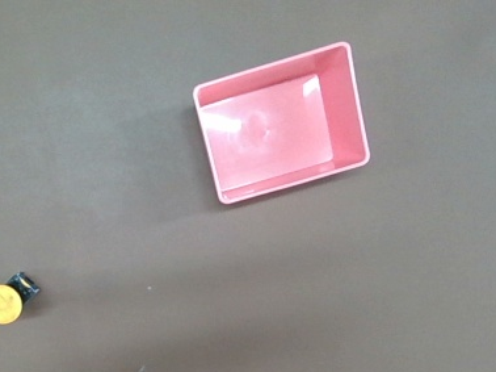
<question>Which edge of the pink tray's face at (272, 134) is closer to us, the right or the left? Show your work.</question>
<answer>Normal (right, down, forward): [0.19, 0.00, -0.98]
Result: Left.</answer>
